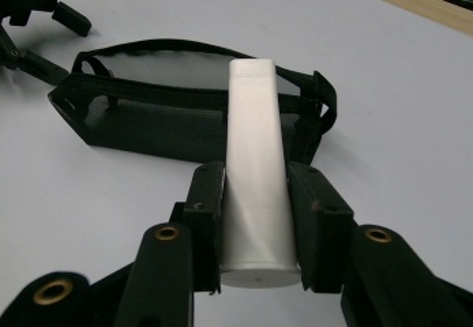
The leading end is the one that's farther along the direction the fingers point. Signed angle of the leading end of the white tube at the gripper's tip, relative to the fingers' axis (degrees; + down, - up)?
-43
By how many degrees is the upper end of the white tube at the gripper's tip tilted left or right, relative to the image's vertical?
1° left
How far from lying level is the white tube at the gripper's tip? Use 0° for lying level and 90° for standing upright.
6°
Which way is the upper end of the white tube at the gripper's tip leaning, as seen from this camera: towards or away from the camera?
away from the camera
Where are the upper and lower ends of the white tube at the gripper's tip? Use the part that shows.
(254, 59) and (259, 288)
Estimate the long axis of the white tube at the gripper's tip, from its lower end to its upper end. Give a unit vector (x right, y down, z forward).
[0.01, -0.88, 0.48]
